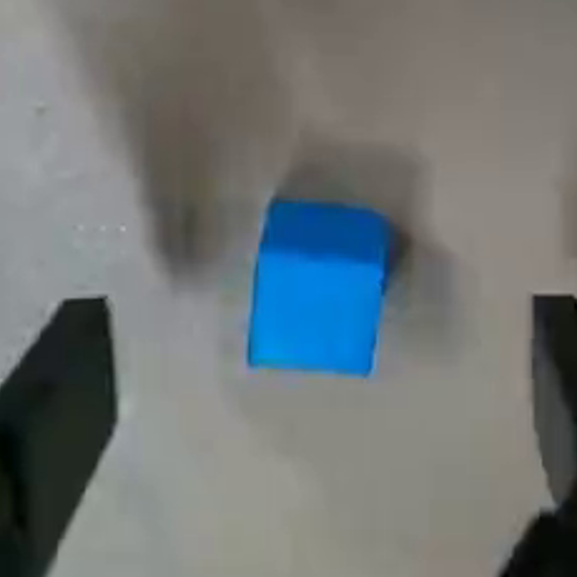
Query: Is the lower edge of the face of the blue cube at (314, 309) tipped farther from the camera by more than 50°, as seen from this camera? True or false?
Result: False.
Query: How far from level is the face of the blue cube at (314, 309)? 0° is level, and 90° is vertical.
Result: 2°.
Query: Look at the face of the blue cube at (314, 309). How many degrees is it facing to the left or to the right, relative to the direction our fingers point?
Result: 0°.
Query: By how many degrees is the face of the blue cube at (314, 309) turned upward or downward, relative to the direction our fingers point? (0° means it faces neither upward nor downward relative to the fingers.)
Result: Down by 2°.
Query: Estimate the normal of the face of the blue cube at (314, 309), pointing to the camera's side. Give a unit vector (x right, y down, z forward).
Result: [-0.09, 0.44, -0.89]
